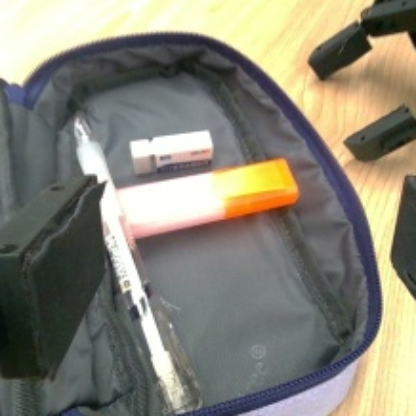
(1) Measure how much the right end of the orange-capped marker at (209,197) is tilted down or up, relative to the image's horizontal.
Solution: Up by 11°.
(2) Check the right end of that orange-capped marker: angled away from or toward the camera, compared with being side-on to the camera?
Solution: Away from the camera.
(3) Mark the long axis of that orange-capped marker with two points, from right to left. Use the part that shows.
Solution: (295,181) and (122,213)
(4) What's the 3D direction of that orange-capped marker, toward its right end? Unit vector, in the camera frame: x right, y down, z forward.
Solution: [0.97, -0.19, 0.17]
